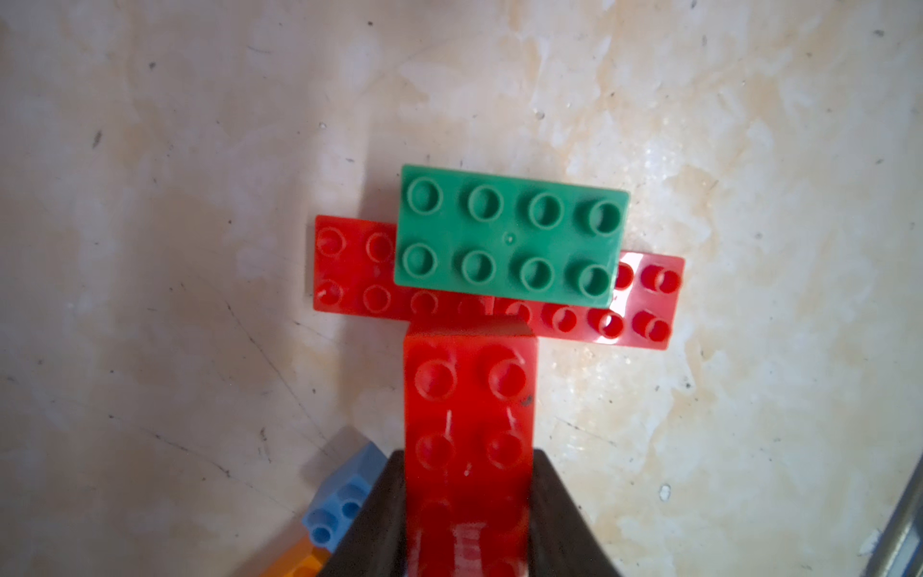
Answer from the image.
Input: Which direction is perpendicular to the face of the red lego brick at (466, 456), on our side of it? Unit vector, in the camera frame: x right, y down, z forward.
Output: [0.03, 0.12, -0.99]
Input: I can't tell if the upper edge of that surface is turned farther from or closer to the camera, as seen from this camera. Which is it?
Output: closer
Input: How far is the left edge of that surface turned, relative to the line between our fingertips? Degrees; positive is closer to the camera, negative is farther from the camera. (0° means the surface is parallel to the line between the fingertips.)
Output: 2
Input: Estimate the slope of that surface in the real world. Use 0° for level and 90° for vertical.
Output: 5 degrees
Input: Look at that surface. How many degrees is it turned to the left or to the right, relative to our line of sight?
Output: right by 3 degrees
